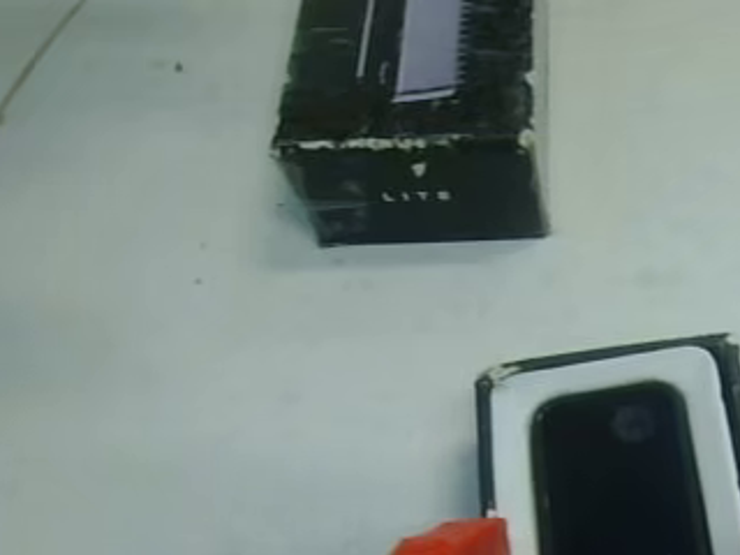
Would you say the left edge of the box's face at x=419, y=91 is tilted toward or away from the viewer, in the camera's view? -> away from the viewer
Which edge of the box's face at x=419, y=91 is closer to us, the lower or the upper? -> the lower edge
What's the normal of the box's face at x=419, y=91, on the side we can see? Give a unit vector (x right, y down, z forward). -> x=-0.29, y=-0.64, z=-0.71
